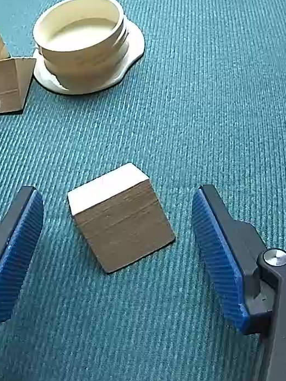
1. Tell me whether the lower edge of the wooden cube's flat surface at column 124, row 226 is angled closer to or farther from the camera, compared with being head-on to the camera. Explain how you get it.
Normal (right, down, forward): (0.25, 0.34, -0.91)
Result: Farther
